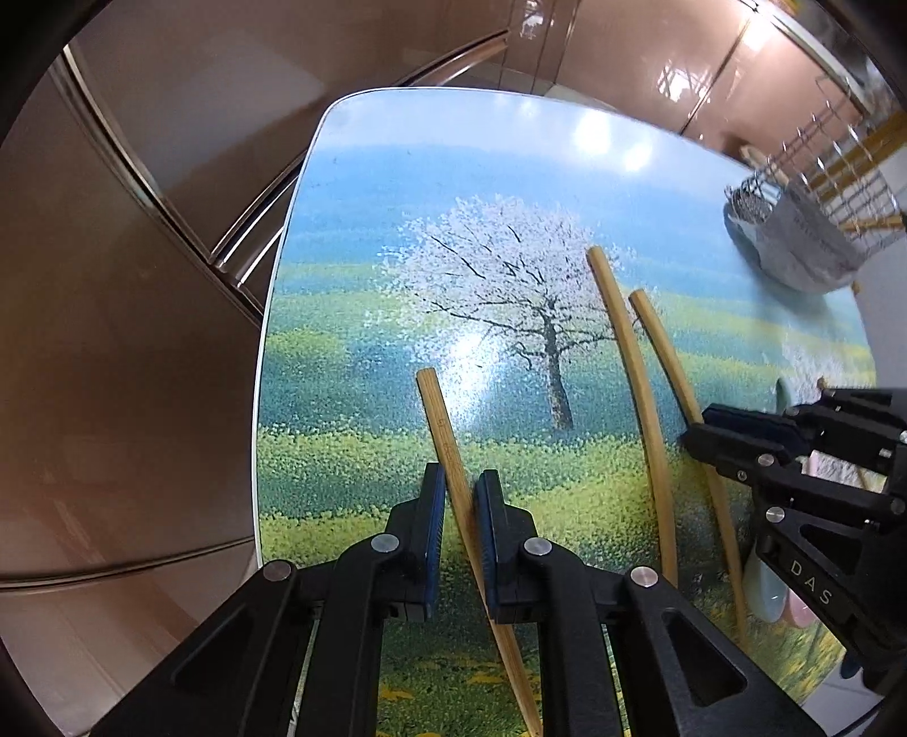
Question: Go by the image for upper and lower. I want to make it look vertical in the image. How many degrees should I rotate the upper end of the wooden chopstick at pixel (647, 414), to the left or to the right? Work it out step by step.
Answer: Ends: upper (593, 246); lower (670, 587)
Result: turn it right by 13 deg

